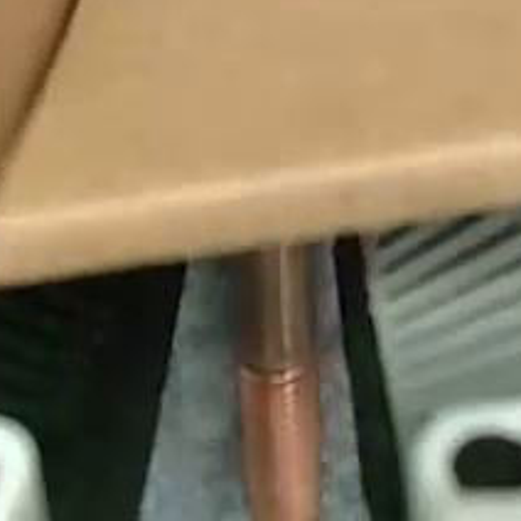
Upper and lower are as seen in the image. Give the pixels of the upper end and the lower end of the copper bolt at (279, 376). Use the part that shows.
(277, 244) and (280, 520)
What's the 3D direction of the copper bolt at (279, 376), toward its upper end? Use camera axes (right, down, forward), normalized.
(-0.02, -0.75, -0.66)
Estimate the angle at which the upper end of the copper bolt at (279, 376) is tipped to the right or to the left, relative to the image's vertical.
1° left
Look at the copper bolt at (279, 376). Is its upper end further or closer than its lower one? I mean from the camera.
closer
